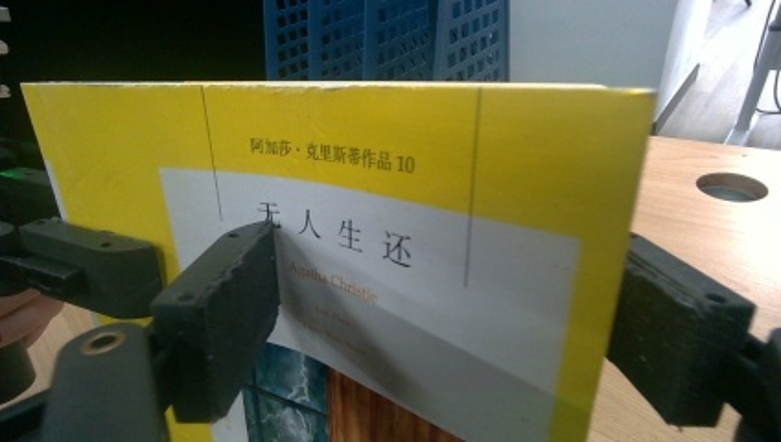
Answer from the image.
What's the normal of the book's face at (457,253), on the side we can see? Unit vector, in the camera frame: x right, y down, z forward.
(-0.46, 0.26, -0.85)
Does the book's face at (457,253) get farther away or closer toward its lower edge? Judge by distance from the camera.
Farther away
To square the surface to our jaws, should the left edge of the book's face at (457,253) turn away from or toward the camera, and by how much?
Turn it 28 degrees toward the camera
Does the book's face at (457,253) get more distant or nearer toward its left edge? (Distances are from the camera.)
More distant
